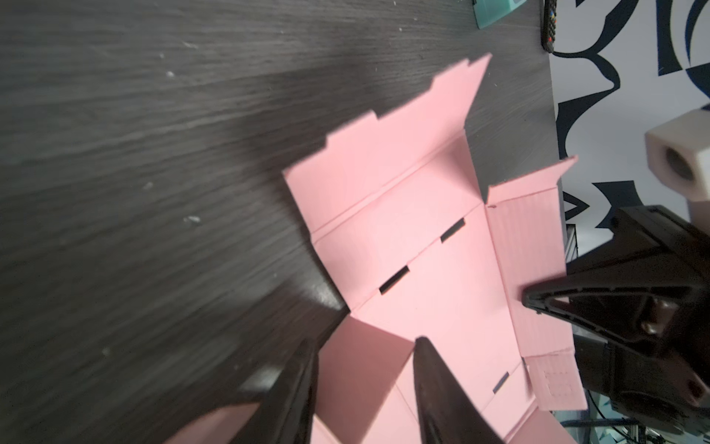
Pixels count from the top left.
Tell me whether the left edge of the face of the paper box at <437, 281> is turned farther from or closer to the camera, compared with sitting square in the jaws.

Closer

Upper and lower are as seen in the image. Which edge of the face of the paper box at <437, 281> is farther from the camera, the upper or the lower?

Lower

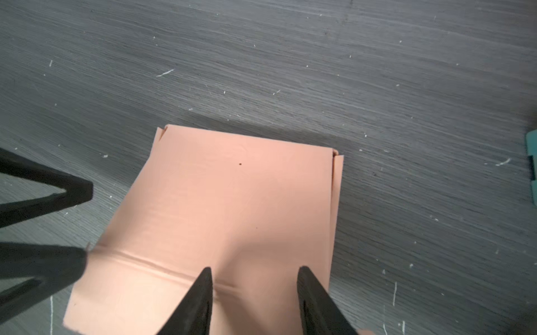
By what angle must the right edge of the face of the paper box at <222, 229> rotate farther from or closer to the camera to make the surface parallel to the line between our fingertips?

Turn it farther from the camera by 5°

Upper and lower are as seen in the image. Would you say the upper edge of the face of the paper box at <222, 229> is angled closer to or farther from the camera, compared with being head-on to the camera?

Farther

